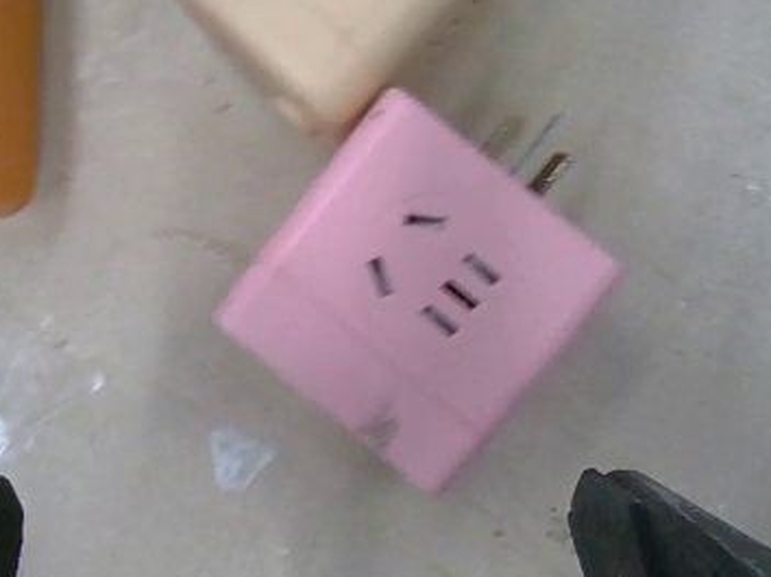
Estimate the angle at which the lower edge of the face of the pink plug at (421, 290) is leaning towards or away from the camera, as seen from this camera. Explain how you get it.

Normal (right, down, forward): (-0.03, 0.00, -1.00)
Result: 0°

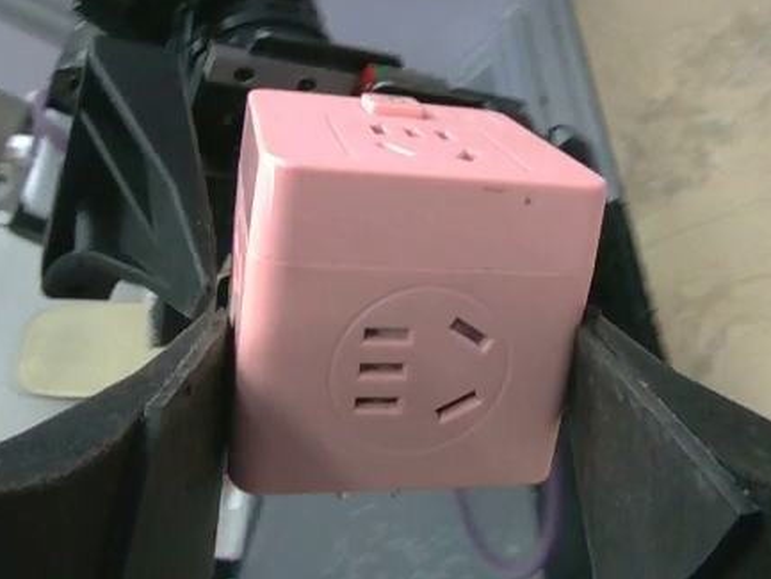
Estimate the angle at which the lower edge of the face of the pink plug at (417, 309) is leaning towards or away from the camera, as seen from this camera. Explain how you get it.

Normal (right, down, forward): (0.17, 0.35, -0.92)
Result: away from the camera by 23°

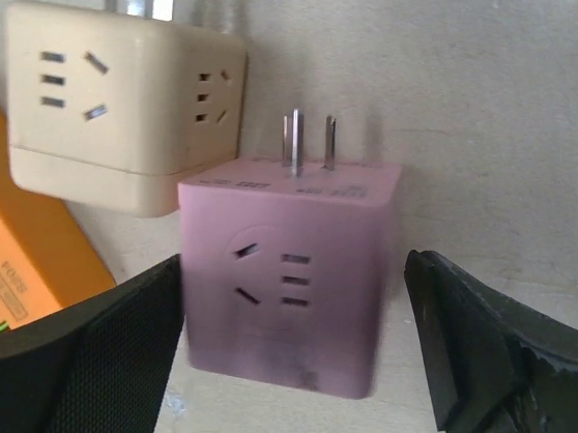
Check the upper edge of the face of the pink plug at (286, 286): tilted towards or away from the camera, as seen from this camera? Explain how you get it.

Normal (right, down, forward): (-0.28, 0.29, -0.91)
Result: towards the camera

